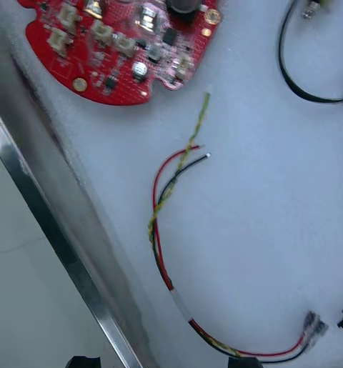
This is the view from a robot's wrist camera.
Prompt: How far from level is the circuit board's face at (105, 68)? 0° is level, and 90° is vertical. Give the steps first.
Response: Normal (right, down, forward): x=0.01, y=0.09, z=-1.00
Up: x=-0.08, y=0.16, z=-0.98
Result: 7°

